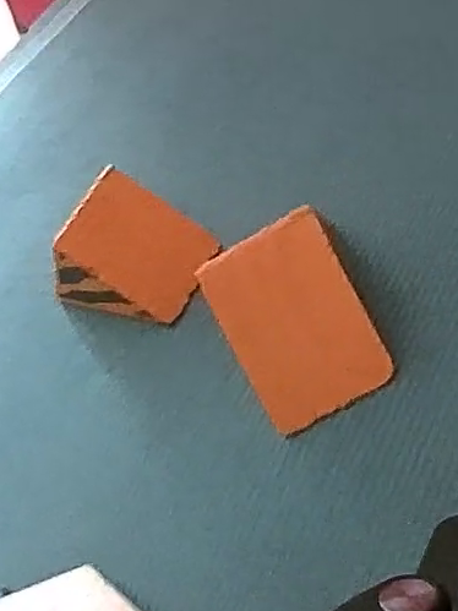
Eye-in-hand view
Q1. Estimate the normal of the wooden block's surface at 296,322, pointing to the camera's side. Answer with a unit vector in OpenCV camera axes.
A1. [-0.26, 0.08, -0.96]

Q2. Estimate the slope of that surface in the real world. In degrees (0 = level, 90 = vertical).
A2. 47°

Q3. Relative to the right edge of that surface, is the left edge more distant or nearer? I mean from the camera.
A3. more distant

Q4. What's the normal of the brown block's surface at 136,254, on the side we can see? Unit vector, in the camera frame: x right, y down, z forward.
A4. [0.17, -0.32, -0.93]

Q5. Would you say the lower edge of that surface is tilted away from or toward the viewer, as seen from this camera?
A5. toward

